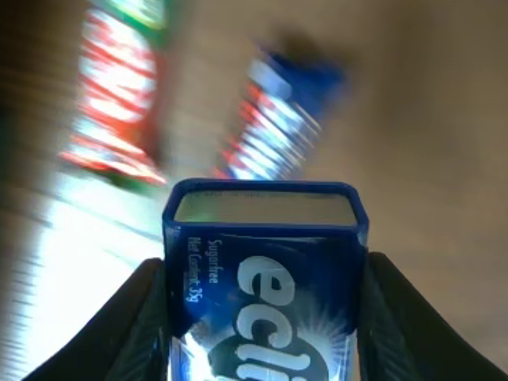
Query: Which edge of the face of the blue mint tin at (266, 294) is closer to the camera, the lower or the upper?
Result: The upper edge
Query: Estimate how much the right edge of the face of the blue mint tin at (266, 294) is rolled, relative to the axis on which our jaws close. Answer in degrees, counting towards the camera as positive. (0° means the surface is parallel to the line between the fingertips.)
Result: 0
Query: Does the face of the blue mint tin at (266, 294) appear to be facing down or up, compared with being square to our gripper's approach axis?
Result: Up
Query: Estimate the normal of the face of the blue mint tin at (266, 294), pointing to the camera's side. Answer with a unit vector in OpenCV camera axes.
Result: x=-0.01, y=0.40, z=-0.92
